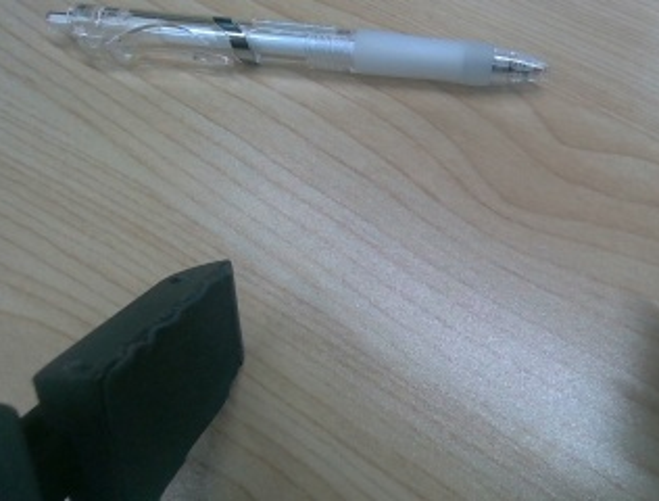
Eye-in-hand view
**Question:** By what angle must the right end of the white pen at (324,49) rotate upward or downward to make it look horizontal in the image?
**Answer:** Turn it up by 5 degrees

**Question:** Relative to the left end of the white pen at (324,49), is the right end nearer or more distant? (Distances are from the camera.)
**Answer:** Nearer

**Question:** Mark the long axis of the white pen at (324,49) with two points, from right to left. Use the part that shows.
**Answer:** (545,68) and (49,27)

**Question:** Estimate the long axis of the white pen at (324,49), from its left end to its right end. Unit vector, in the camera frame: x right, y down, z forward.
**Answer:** [0.96, 0.12, -0.27]

